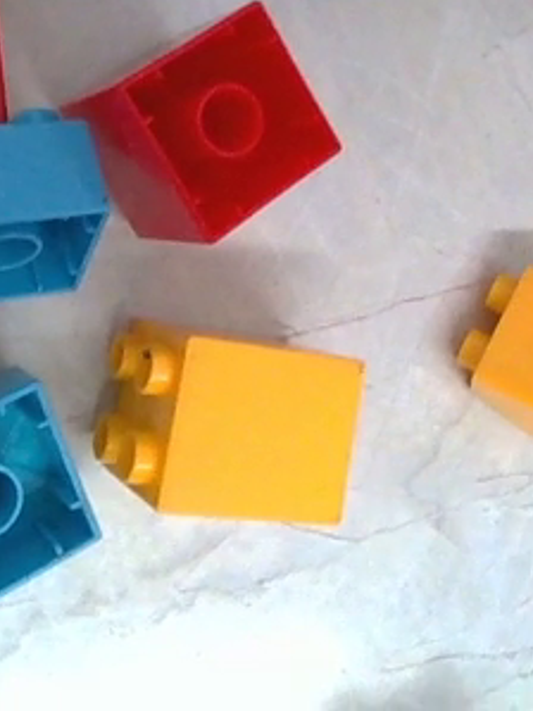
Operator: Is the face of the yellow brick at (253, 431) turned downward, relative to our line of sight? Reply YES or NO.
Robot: YES
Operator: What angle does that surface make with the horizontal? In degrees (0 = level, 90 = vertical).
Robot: 0 deg
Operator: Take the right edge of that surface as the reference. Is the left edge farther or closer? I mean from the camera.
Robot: closer
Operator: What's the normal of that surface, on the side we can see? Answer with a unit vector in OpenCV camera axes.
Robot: [0.45, 0.13, -0.89]
